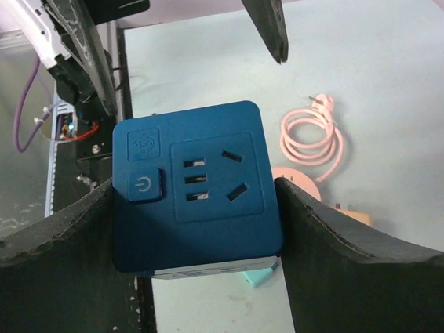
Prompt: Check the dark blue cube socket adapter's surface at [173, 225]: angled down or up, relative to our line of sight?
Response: up

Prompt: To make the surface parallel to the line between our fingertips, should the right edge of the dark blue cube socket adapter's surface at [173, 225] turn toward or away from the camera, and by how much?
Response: turn it 7° away from the camera

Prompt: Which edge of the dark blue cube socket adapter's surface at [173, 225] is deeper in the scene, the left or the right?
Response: the left edge

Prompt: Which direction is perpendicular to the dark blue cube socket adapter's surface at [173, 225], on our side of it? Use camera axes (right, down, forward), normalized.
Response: [-0.07, -0.31, -0.95]

